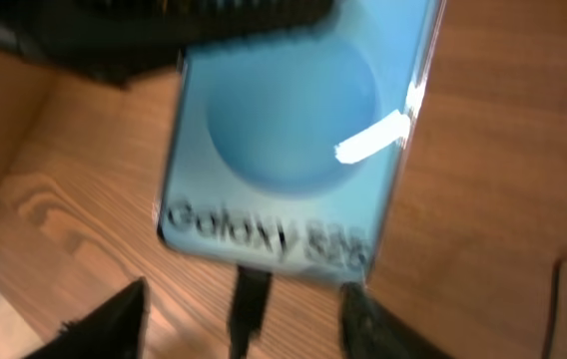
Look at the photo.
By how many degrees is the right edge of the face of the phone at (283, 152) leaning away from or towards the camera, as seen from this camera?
Away from the camera by 1°.
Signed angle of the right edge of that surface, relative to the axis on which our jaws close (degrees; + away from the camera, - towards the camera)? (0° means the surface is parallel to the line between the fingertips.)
-5
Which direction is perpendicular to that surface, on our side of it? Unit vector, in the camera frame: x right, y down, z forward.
x=0.02, y=0.01, z=-1.00
